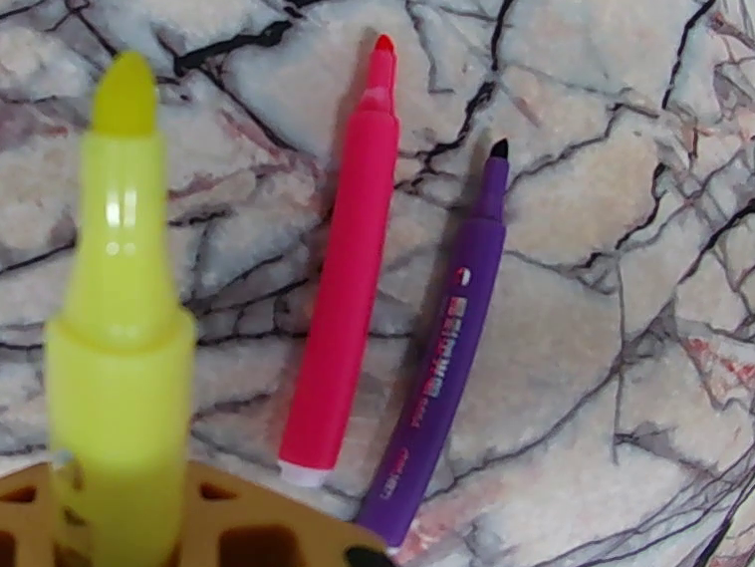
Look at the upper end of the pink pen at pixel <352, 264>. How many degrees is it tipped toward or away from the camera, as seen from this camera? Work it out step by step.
Ends: upper <383, 35>; lower <299, 485>
Axis, lower to upper (right, down, forward): x=0.16, y=-0.98, z=0.11
Result: away from the camera by 9 degrees

